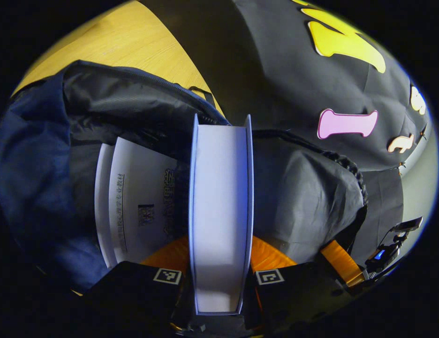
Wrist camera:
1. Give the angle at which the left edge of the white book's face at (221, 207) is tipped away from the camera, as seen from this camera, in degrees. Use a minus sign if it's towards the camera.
-1
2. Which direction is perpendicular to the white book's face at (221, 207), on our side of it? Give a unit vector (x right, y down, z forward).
x=0.01, y=-0.19, z=-0.98
